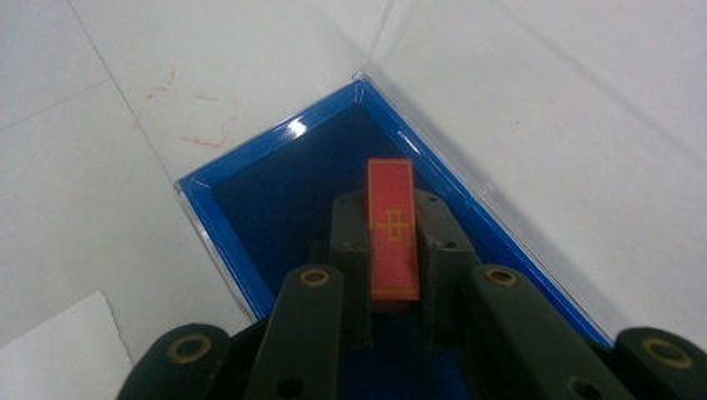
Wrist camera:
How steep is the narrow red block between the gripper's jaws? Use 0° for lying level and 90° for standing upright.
0°.
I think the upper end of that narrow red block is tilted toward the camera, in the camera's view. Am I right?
No.
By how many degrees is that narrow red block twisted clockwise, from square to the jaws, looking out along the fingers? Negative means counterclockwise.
-2
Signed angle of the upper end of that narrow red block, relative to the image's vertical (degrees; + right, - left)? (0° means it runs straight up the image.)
-4
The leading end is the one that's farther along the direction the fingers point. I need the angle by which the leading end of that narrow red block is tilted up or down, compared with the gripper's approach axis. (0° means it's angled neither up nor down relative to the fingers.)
Up by 50°.
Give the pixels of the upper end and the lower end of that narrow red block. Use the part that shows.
(x=387, y=158) and (x=398, y=310)
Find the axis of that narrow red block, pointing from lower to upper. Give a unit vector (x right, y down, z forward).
(-0.03, -0.93, 0.38)
